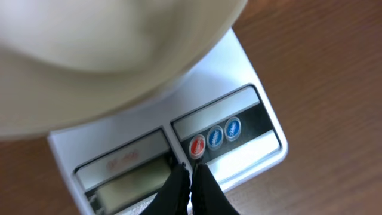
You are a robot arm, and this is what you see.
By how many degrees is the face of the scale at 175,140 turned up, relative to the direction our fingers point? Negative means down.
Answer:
29
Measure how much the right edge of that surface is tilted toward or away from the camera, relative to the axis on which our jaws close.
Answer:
4° away.
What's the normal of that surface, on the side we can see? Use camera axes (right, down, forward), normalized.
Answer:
x=0.07, y=-0.04, z=-1.00
